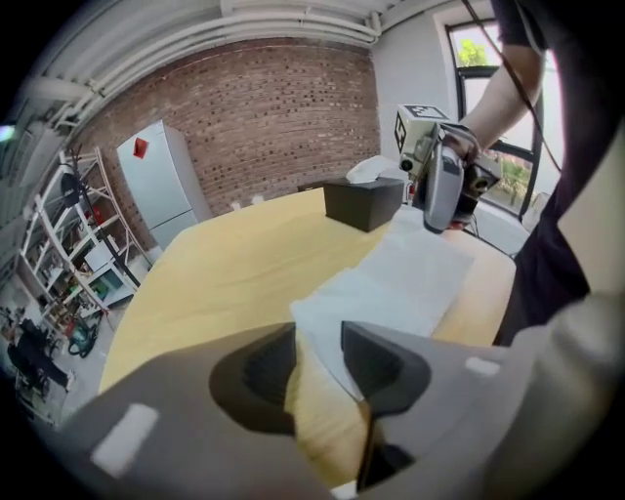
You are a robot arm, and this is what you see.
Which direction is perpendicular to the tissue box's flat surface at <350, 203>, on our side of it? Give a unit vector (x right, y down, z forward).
[-0.82, 0.42, -0.40]
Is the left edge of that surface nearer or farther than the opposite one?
farther
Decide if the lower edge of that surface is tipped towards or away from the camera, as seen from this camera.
away
